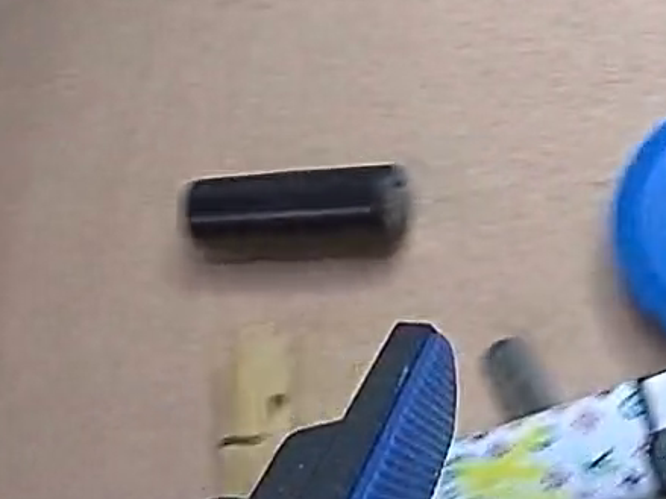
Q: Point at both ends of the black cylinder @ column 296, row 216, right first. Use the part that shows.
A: column 413, row 210 and column 181, row 222
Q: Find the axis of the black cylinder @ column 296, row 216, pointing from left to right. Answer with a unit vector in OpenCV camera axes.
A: [0.89, -0.05, -0.45]
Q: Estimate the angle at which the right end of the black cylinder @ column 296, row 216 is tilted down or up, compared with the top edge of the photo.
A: Up by 3°.
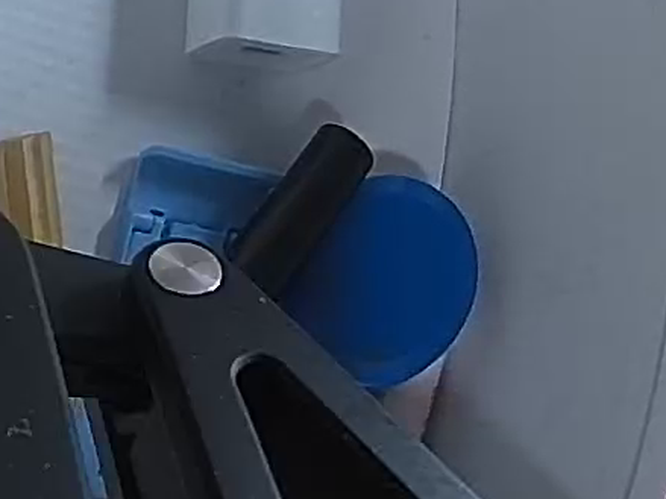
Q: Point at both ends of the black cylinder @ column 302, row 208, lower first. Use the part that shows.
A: column 248, row 281 and column 353, row 133
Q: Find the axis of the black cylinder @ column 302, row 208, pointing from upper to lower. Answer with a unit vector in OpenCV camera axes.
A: [-0.54, 0.78, -0.32]
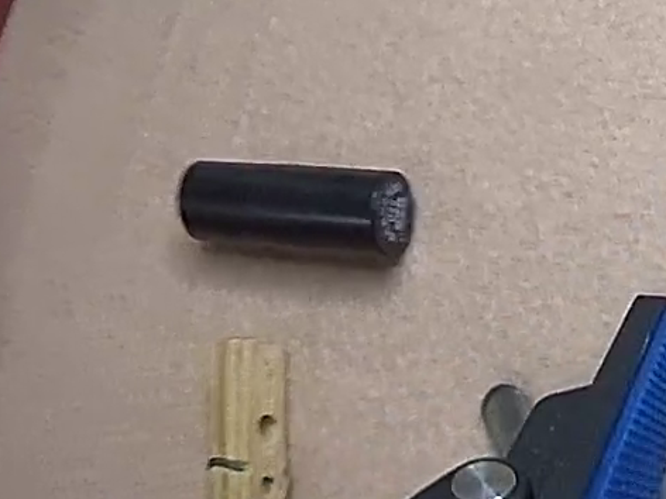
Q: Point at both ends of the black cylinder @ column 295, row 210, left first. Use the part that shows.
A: column 178, row 199 and column 414, row 218
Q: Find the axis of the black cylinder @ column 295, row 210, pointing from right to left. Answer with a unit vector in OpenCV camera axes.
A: [-0.85, -0.06, 0.52]
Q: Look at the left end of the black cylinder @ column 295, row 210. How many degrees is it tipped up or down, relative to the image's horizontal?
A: Up by 5°.
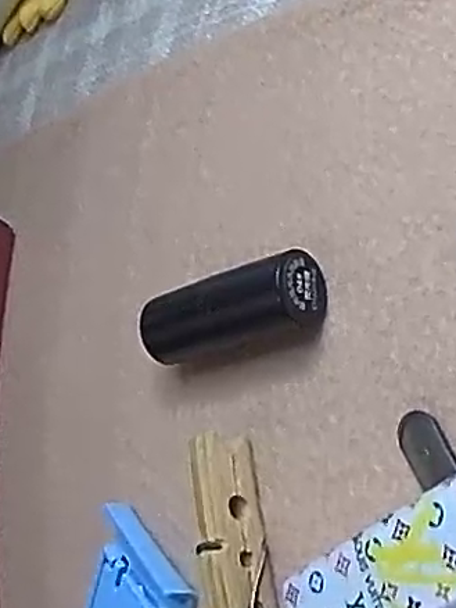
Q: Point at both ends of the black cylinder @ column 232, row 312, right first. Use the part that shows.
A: column 326, row 285 and column 140, row 340
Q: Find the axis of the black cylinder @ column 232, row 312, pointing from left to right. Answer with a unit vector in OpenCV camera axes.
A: [0.71, -0.20, -0.67]
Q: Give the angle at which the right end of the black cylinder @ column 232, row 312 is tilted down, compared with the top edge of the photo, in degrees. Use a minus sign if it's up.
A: -16
